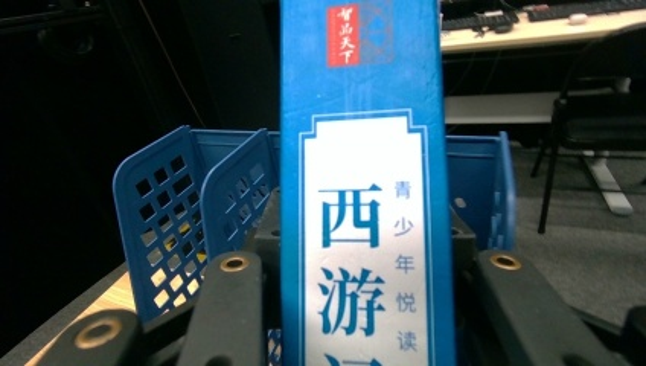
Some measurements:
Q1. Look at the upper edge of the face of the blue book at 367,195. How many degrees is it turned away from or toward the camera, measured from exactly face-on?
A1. 0 degrees.

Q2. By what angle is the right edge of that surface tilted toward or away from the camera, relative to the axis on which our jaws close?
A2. 10 degrees toward the camera.

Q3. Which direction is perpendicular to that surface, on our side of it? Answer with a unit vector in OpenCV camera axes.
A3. (-0.17, -0.04, -0.98)

